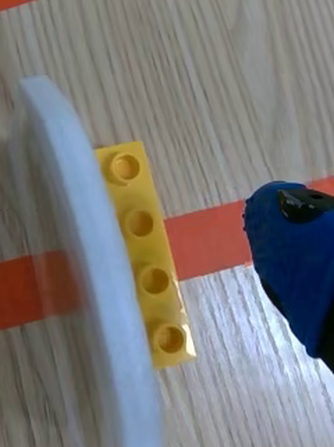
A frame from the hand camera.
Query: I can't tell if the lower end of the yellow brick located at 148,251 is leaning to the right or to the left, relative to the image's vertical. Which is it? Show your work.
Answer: Ends: lower 176,364; upper 122,143
Result: To the right
